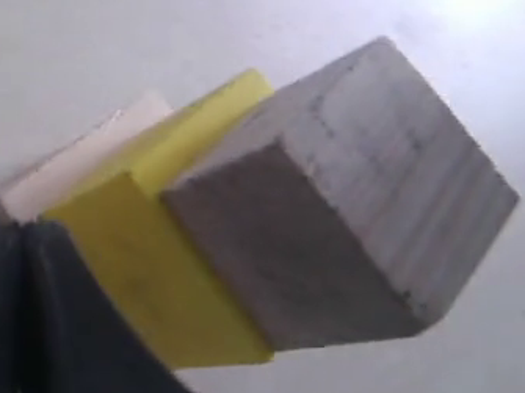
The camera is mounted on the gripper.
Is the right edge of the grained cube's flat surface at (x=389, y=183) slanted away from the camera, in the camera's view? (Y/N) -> Y
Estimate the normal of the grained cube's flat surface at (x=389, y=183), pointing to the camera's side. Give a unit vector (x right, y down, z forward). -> [0.61, -0.23, -0.76]
